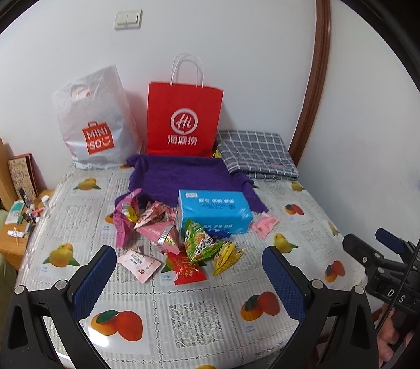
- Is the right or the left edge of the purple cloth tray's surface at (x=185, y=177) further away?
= right
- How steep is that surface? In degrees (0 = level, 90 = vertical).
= 2 deg
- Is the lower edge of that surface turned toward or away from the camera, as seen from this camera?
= toward
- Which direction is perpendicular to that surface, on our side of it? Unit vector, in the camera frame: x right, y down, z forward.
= (0.20, -0.79, -0.58)
